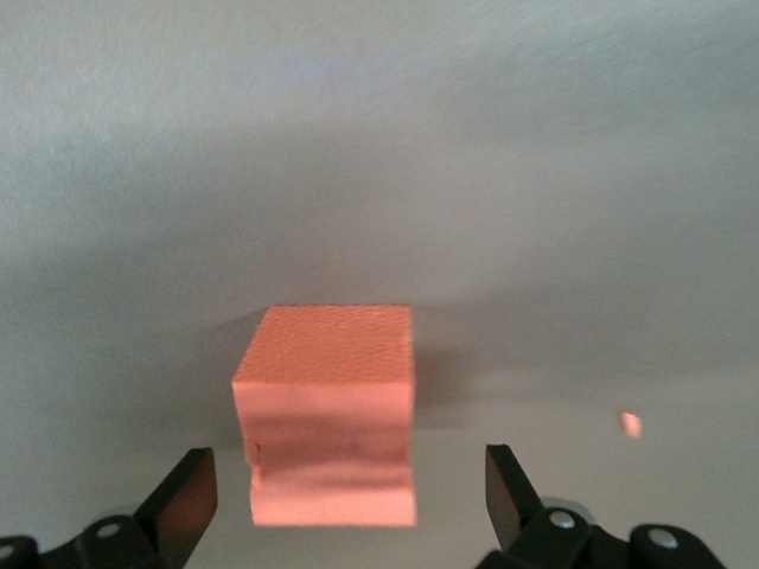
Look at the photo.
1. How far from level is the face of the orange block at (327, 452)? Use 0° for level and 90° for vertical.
2 degrees
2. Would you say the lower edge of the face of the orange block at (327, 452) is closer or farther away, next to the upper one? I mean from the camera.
farther away
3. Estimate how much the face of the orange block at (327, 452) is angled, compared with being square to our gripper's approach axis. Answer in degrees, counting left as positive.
2
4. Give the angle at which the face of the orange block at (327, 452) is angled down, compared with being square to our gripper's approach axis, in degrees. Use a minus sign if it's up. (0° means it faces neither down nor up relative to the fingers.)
14
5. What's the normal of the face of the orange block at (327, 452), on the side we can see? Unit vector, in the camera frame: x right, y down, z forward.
x=-0.03, y=0.35, z=-0.93
